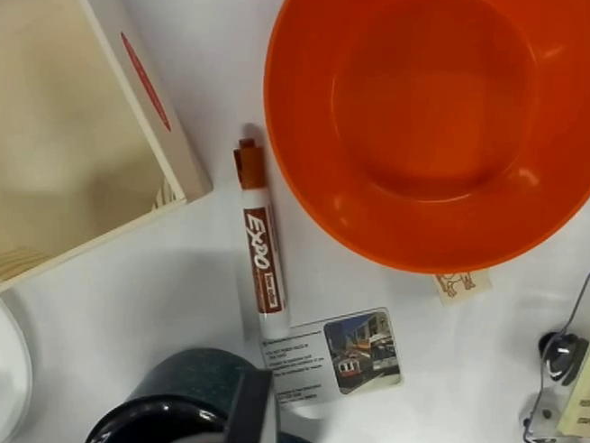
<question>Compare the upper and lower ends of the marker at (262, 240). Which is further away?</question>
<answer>lower</answer>
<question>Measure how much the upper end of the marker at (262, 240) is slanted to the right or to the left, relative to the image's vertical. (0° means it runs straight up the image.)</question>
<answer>9 deg left</answer>
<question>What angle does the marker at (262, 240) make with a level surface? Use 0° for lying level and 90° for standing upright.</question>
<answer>3 deg</answer>
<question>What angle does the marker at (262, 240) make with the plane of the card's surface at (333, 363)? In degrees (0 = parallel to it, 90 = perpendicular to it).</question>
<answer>1 deg</answer>
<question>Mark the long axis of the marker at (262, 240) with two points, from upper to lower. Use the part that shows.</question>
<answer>(247, 138) and (277, 339)</answer>
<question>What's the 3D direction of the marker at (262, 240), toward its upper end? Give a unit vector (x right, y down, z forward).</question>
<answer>(-0.13, -0.98, -0.13)</answer>
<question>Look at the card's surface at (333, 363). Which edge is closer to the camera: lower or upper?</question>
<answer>upper</answer>
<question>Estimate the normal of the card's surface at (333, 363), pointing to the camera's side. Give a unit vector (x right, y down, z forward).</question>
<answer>(-0.11, 0.17, -0.98)</answer>
